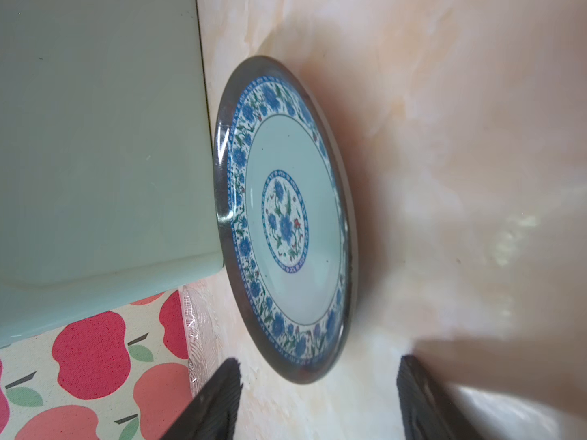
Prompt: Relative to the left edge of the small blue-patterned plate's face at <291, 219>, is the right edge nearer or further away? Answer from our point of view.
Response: Nearer.

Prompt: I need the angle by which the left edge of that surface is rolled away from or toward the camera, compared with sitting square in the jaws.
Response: 54° away.

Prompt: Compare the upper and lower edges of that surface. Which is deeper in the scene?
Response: Lower.

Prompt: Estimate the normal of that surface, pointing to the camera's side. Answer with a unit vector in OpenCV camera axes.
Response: (-0.85, 0.17, -0.49)

